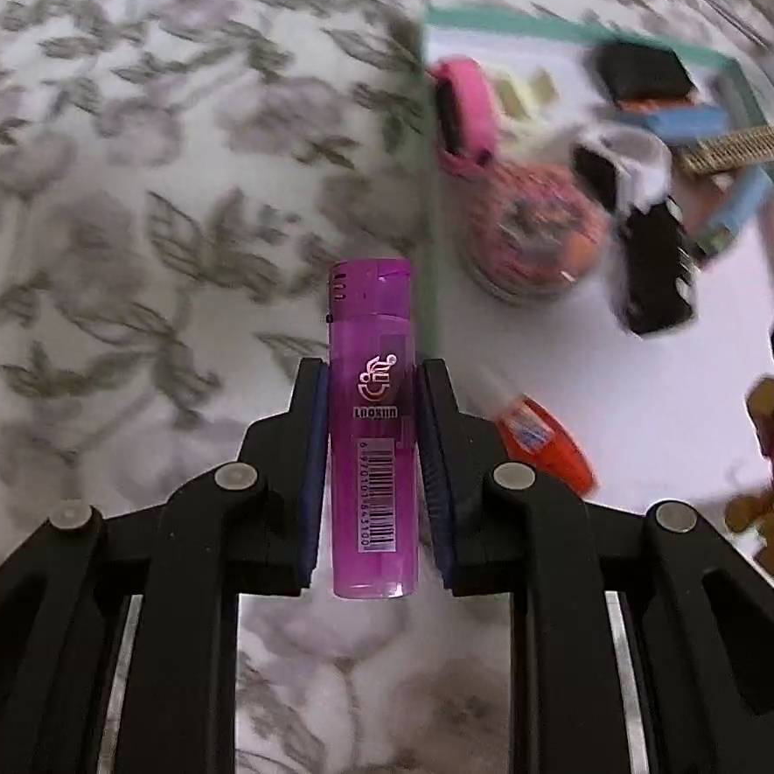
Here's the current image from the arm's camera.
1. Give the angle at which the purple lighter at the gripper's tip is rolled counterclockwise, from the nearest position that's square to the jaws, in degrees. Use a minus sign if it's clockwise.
1
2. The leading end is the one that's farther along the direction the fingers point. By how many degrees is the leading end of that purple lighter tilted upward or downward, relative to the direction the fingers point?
59 degrees up
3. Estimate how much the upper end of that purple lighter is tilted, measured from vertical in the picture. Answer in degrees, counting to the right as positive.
-1
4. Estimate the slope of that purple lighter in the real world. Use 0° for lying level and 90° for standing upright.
11 degrees
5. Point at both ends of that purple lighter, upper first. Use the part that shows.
367,259 and 373,598
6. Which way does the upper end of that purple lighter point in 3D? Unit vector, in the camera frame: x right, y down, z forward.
(-0.02, -1.00, 0.00)
